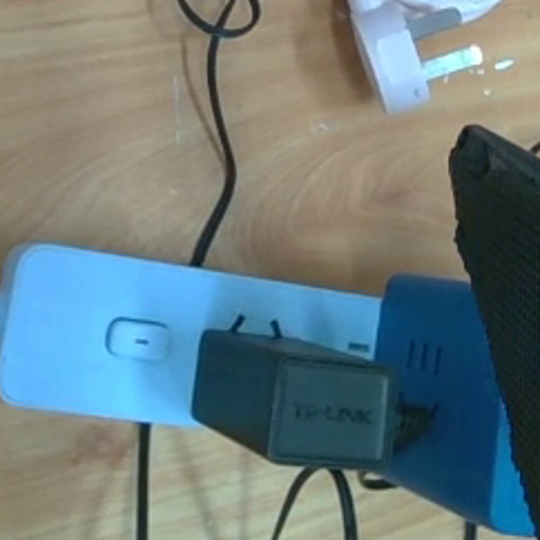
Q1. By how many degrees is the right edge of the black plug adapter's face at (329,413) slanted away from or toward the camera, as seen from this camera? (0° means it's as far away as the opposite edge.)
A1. 29 degrees away.

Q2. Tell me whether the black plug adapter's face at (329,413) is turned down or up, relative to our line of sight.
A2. Down.

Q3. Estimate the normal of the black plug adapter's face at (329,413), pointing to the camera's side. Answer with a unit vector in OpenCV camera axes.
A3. (0.43, 0.09, -0.90)

